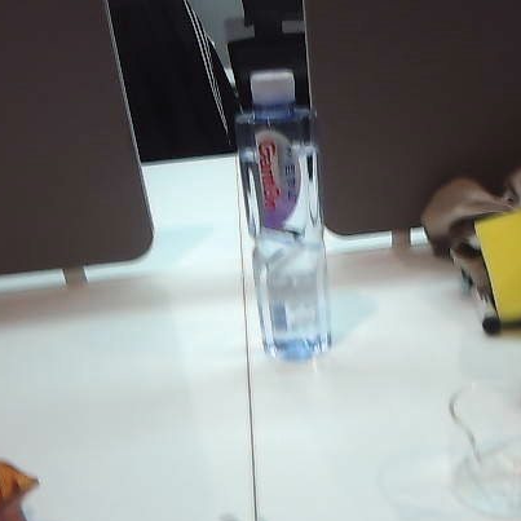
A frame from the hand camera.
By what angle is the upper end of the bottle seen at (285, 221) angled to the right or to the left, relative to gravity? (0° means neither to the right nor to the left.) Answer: right by 1°
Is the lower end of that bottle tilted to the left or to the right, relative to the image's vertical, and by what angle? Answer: right by 4°
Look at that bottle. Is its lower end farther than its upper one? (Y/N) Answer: Y
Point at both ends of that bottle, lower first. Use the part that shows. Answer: (295, 359) and (273, 70)
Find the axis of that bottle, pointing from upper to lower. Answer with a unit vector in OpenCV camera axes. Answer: [0.09, 0.94, 0.34]
